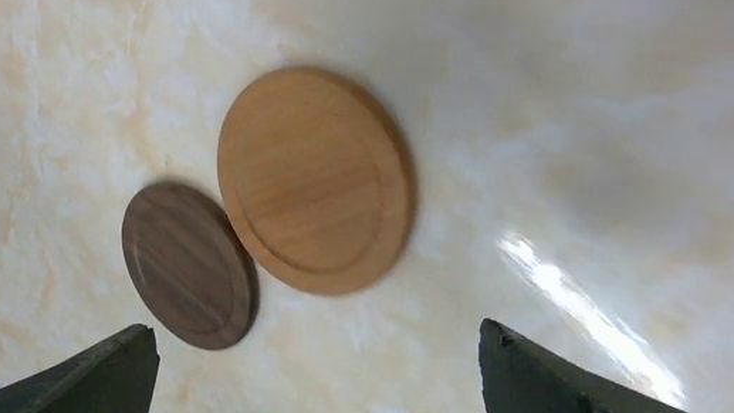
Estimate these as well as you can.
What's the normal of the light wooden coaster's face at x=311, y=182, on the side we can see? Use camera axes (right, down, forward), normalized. x=-0.48, y=0.28, z=-0.83
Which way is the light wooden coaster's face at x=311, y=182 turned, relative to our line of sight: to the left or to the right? left
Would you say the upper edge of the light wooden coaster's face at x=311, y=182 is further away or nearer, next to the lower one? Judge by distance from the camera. nearer
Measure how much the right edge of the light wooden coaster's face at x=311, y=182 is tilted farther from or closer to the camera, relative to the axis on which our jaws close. 33° closer
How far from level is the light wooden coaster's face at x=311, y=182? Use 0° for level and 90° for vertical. 1°
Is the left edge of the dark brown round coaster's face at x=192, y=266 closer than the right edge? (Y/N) N
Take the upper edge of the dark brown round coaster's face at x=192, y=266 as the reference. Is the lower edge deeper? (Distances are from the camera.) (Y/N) Y
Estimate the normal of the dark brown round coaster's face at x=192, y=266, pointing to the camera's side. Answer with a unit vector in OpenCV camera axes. x=-0.47, y=0.28, z=-0.84
